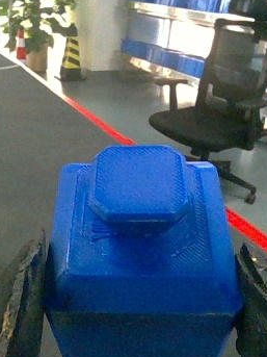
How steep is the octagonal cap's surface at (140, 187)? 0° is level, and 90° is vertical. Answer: 25°
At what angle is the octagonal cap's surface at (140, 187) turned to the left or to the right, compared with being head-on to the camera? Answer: 0°
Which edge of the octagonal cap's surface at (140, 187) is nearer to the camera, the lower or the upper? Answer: Lower
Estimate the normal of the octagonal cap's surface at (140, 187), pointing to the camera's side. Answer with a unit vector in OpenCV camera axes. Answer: x=-0.01, y=-0.64, z=-0.77
